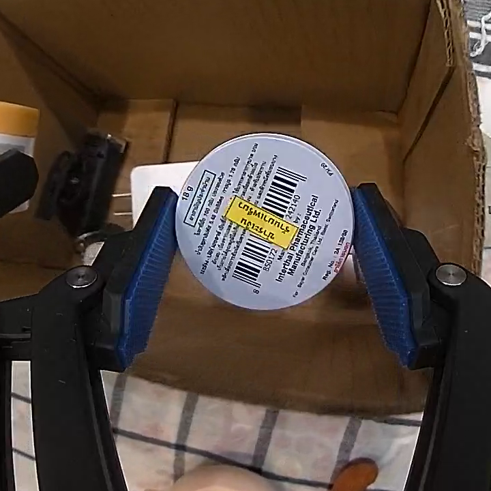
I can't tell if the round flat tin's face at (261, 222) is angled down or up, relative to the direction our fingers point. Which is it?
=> up
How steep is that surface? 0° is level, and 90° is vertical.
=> 16 degrees
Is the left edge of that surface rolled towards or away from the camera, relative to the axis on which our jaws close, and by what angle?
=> 7 degrees away from the camera
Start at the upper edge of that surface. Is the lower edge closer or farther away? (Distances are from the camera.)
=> farther away
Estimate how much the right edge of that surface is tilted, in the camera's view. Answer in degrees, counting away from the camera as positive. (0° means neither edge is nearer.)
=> -7
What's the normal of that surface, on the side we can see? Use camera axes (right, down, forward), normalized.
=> [-0.16, 0.20, -0.97]
